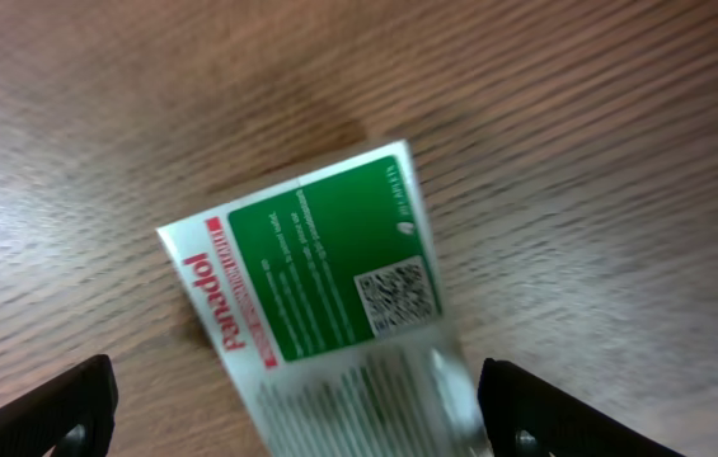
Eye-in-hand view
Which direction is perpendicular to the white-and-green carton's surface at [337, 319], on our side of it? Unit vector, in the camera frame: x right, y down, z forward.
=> (0.09, 0.26, -0.96)
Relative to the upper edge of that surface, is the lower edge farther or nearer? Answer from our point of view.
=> farther
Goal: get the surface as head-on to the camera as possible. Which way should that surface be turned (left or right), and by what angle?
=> turn it left by 2 deg
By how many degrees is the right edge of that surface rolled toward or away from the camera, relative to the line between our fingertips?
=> toward the camera by 1 deg
